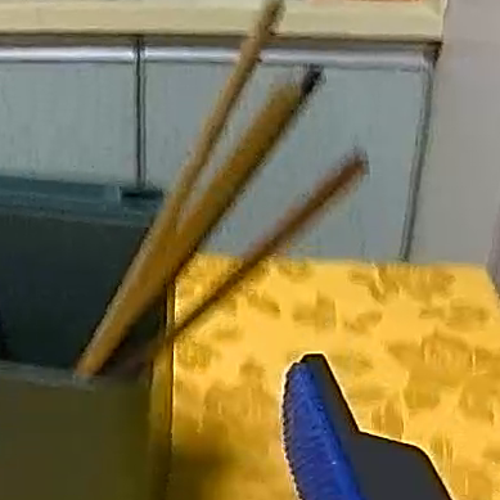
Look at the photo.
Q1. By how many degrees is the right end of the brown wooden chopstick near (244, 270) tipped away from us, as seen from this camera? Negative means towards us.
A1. -40

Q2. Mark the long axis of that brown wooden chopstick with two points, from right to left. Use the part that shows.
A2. (365, 156) and (119, 380)

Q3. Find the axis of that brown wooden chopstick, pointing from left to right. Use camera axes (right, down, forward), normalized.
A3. (0.59, -0.55, -0.59)

